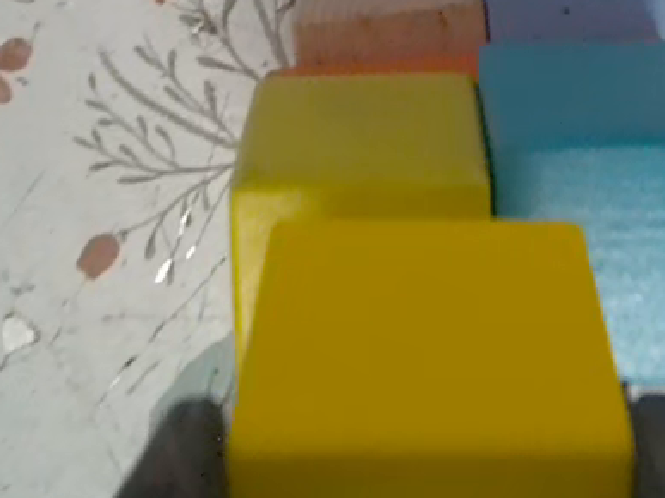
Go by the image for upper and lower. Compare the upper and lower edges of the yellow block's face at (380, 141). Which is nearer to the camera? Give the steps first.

Normal (right, down, forward): (-0.06, -0.85, -0.52)
Result: lower

